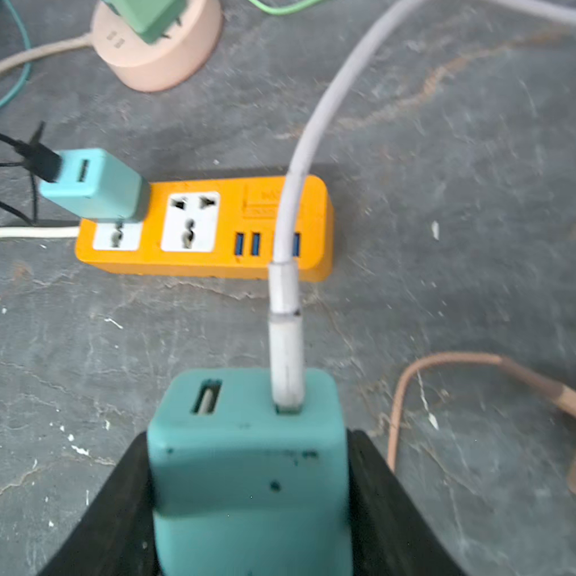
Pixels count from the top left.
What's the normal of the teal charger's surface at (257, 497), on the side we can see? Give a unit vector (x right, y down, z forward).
x=0.05, y=0.29, z=-0.96

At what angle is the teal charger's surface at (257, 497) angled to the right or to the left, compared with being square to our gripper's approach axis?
To the left by 4°.

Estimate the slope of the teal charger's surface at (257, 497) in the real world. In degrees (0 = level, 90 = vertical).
31°.

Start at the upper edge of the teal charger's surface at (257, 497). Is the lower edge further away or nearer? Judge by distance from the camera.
Further away.

